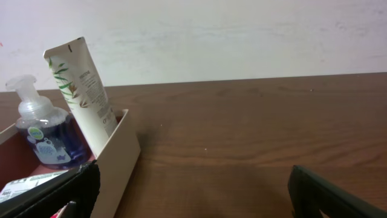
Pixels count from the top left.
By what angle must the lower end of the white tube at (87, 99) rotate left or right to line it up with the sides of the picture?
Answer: turn it 21° left
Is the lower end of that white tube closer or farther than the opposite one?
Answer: farther
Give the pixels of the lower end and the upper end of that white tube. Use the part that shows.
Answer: (107, 152) and (64, 39)
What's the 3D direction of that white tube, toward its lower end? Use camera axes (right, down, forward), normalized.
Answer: (0.18, 0.92, 0.35)
